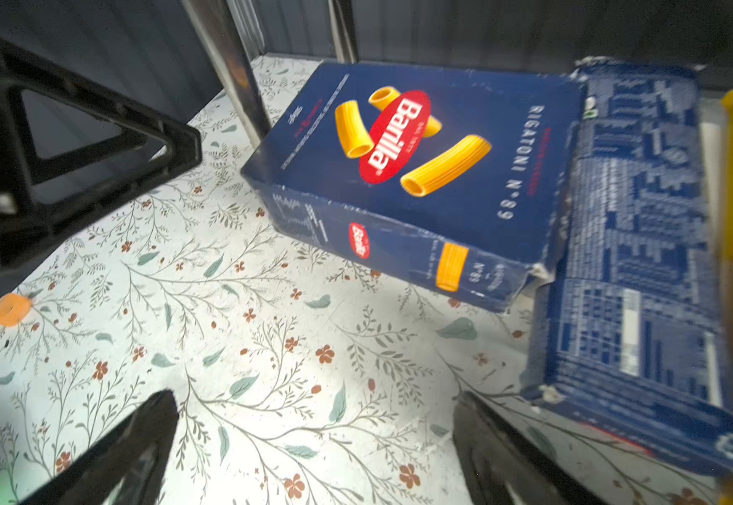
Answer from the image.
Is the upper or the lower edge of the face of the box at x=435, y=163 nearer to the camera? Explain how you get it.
Normal (right, down, forward): [-0.11, -0.42, -0.90]
Result: lower
